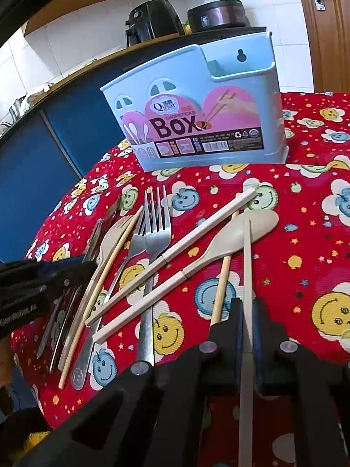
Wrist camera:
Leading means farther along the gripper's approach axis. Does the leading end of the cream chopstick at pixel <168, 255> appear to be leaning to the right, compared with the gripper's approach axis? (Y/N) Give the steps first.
Ends: right <255, 191>; left <86, 325>
Axis, left to right (right, down, forward): [0.80, -0.60, -0.01]
Fingers: [0.30, -0.19, 0.93]
Result: Y
